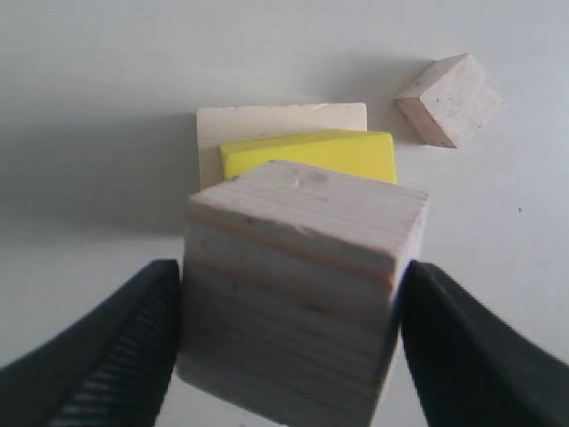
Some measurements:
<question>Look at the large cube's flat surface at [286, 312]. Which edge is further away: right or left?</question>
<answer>left</answer>
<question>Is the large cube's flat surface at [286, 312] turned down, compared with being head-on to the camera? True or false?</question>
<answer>true</answer>
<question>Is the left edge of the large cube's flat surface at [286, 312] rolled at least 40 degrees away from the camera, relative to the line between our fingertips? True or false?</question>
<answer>false</answer>
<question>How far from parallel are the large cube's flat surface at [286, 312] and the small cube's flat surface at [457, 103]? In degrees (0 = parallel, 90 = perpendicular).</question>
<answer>29 degrees</answer>
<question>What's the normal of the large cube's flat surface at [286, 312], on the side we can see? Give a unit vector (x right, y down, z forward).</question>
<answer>(-0.35, 0.29, -0.89)</answer>
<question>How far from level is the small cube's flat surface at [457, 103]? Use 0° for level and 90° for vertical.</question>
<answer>1 degree</answer>
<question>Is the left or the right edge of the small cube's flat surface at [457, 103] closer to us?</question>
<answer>left</answer>
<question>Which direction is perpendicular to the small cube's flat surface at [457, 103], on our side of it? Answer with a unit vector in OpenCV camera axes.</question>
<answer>(0.13, 0.19, -0.97)</answer>
